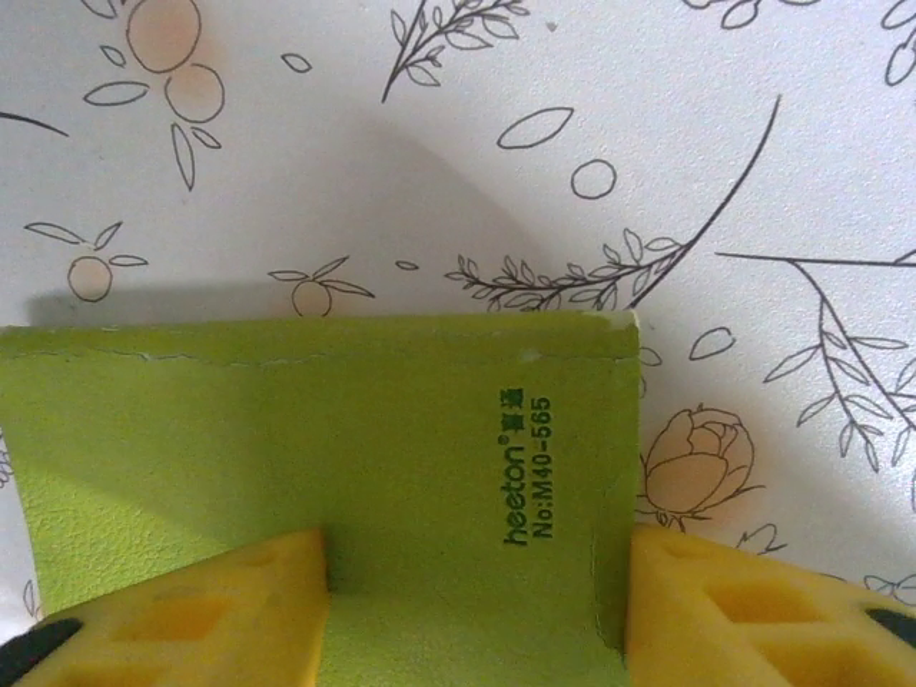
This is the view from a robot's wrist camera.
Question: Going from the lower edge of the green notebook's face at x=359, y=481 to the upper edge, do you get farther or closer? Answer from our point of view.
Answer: closer

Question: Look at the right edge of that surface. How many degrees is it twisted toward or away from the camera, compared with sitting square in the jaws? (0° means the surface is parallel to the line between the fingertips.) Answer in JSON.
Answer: {"direction": "toward", "degrees": 8}

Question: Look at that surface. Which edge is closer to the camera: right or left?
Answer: right

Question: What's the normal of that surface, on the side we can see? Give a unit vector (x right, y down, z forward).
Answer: (-0.14, 0.21, -0.97)

